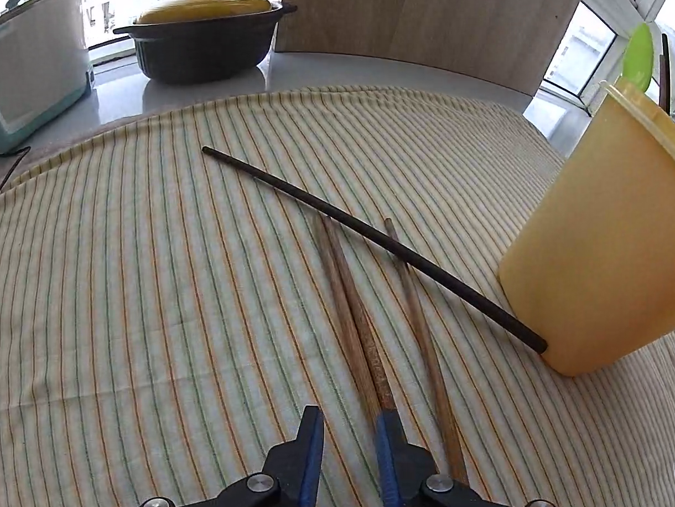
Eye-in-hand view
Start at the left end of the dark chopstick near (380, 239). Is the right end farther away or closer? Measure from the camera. closer
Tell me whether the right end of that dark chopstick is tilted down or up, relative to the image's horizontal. down
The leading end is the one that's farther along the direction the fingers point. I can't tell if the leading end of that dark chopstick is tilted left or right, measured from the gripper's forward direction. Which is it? left
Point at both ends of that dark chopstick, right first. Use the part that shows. (546, 350) and (202, 148)
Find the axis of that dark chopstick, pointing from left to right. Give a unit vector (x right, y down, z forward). (0.83, 0.50, -0.26)
